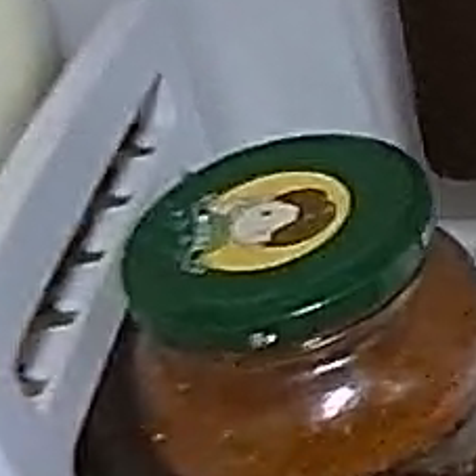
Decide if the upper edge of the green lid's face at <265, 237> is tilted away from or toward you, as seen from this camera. away
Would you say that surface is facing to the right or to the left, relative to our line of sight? left
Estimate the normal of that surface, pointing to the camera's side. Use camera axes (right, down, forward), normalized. [-0.27, -0.80, -0.54]
